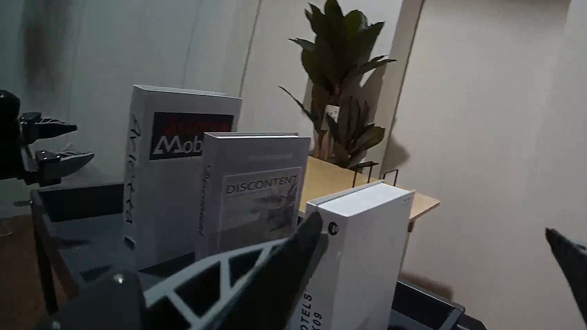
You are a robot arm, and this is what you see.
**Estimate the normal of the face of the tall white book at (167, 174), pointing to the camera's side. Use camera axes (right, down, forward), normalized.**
x=0.74, y=0.30, z=-0.60

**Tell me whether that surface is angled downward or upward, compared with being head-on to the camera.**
Down.

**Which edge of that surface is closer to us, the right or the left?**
Left.

